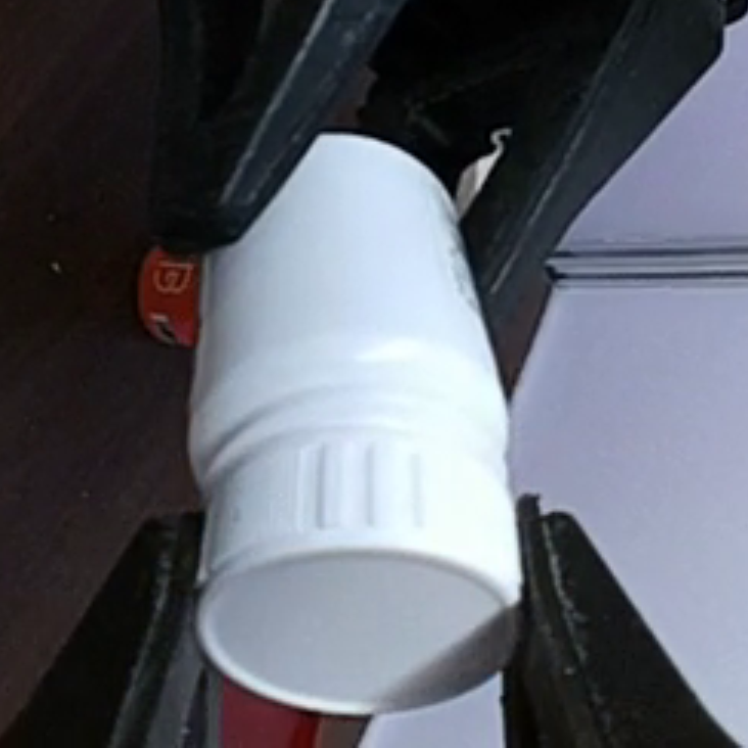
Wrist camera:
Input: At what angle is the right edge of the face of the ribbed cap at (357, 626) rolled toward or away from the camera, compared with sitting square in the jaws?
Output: Toward the camera by 1 deg
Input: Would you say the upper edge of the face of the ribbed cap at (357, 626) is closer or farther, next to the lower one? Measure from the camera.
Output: Closer
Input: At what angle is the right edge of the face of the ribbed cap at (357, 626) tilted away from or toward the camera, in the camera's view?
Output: 0 deg
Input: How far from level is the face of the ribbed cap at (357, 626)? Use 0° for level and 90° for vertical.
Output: 62 deg
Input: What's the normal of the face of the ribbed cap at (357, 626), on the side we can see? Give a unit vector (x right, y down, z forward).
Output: [0.01, 0.63, -0.78]
